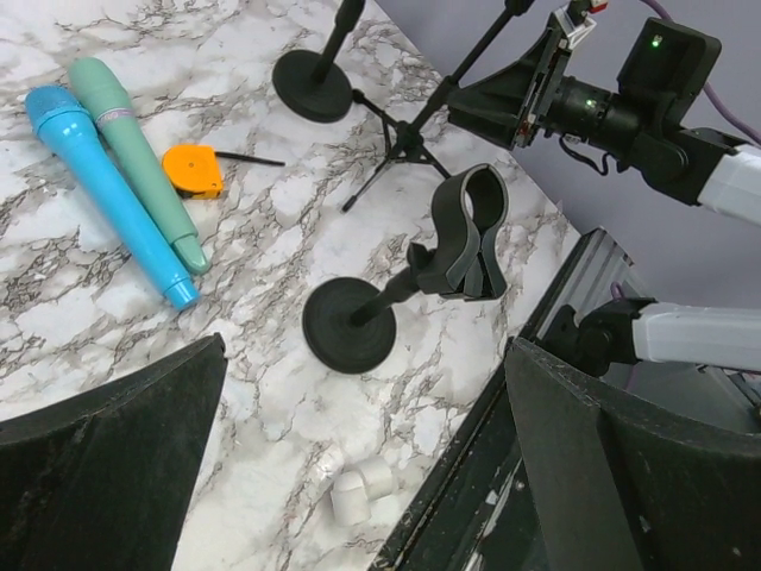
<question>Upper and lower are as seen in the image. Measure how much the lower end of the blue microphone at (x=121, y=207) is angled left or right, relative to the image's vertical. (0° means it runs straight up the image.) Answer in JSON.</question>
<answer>{"direction": "right", "degrees": 35}</answer>
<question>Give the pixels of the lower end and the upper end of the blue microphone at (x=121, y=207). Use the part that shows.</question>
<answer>(x=189, y=305) and (x=38, y=87)</answer>
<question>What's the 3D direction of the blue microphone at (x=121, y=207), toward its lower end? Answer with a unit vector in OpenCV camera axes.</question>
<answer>[0.56, 0.83, 0.03]</answer>
